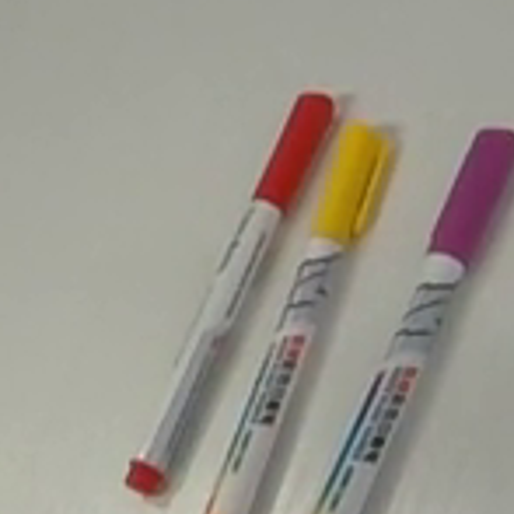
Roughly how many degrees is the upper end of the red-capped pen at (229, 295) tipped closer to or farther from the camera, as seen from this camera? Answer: 20° farther
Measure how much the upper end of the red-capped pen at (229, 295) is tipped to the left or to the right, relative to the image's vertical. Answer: 24° right
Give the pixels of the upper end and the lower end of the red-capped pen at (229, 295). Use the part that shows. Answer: (318, 91) and (141, 494)
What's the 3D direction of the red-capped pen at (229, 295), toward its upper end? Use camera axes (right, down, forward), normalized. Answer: (0.36, -0.86, 0.37)
